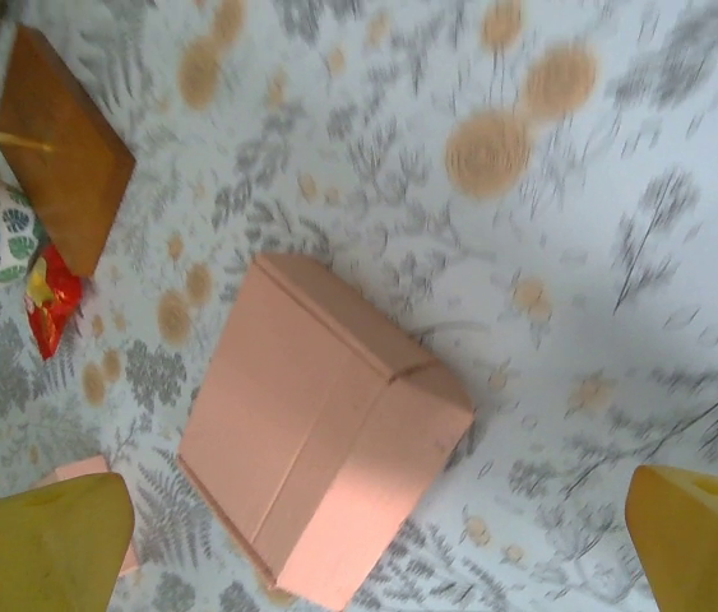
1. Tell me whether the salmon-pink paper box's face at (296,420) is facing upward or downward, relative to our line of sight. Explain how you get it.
Normal (right, down, forward): [-0.60, 0.07, -0.80]
Result: Down.
